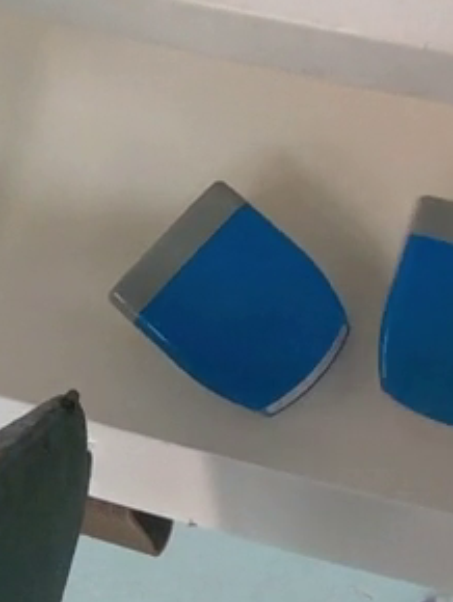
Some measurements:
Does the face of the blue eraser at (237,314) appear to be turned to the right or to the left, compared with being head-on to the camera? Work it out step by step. Normal (right, down, forward): (-0.20, -0.10, -0.98)
Result: left
